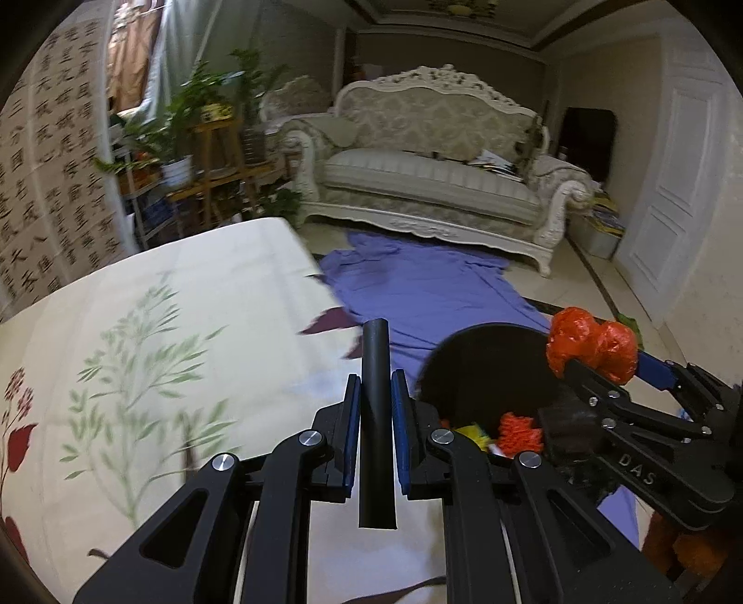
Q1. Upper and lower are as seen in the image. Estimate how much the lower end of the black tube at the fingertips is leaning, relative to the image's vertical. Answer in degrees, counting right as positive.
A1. 0

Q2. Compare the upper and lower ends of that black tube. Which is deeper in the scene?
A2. upper

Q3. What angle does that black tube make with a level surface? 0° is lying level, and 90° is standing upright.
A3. 10 degrees

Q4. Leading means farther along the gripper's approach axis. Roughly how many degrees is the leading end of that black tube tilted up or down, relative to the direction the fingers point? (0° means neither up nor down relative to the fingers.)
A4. 38 degrees up

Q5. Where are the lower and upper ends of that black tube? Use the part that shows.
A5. column 376, row 528 and column 375, row 318

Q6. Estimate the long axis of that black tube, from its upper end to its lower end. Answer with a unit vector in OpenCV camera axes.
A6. (0.00, 0.78, -0.63)

